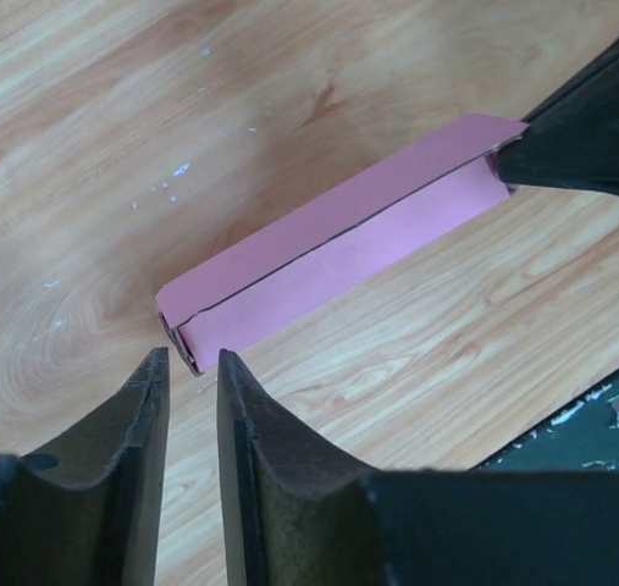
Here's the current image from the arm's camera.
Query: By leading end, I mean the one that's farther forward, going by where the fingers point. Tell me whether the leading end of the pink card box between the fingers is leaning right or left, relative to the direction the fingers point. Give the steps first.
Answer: Ends: right (528, 128); left (170, 337)
Axis, left to right (right, down, forward): [0.85, -0.50, 0.17]
Fingers: [-0.13, -0.77, 0.62]
Result: Right.
